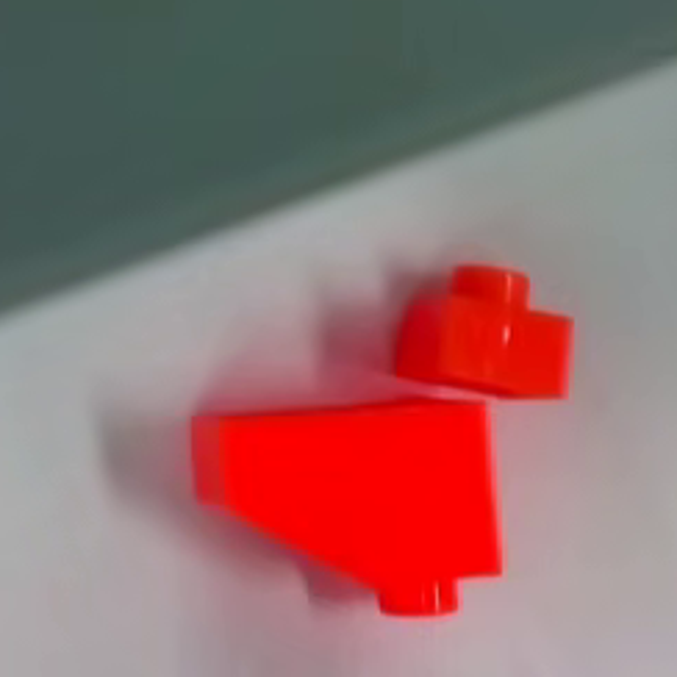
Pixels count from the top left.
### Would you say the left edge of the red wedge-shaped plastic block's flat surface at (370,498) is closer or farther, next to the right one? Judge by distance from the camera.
Closer

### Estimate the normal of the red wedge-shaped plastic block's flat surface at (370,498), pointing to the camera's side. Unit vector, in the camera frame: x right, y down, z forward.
x=0.29, y=0.04, z=-0.96

